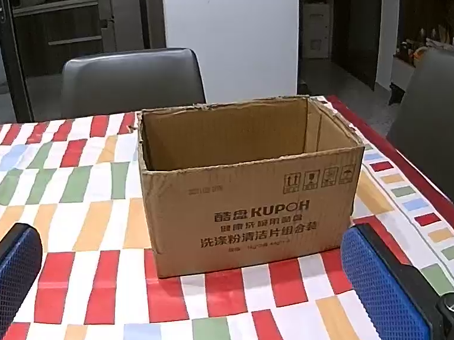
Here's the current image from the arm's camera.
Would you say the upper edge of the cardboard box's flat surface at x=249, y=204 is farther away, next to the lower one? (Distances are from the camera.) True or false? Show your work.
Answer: Normal (right, down, forward): x=0.20, y=0.56, z=-0.81
Result: false
